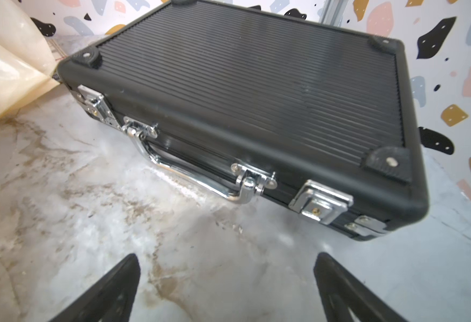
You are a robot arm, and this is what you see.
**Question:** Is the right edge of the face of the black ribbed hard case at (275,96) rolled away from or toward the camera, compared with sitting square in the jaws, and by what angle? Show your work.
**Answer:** Normal (right, down, forward): (0.06, -0.56, -0.83)
Line between the fingertips: (1.00, 0.01, 0.03)
Result: 1° away

